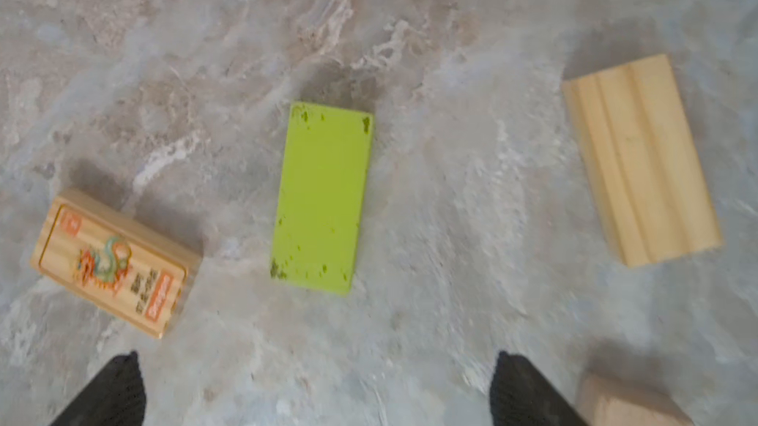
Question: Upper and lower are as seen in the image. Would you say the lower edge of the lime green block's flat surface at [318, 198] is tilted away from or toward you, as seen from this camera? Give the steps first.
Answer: Normal (right, down, forward): (-0.02, 0.20, -0.98)
Result: Away from me.

